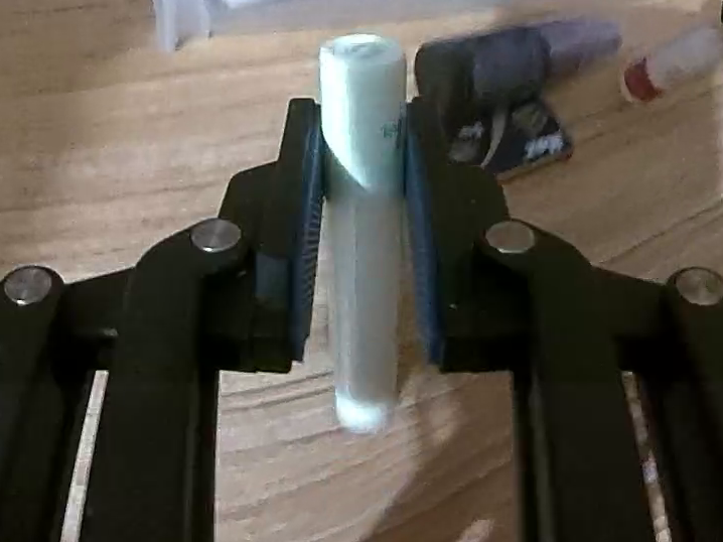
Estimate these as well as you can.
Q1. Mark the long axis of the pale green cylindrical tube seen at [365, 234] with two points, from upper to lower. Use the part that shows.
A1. [366, 34] and [363, 431]

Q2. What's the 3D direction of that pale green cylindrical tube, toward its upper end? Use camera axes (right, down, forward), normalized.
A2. (0.00, -0.78, -0.63)

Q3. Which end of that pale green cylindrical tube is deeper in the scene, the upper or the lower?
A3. Lower

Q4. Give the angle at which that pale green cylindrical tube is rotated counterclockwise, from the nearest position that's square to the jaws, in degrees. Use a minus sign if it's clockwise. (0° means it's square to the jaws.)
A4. 0

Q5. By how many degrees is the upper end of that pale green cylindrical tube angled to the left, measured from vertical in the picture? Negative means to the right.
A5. 0

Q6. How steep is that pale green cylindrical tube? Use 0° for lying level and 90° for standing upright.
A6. 57°

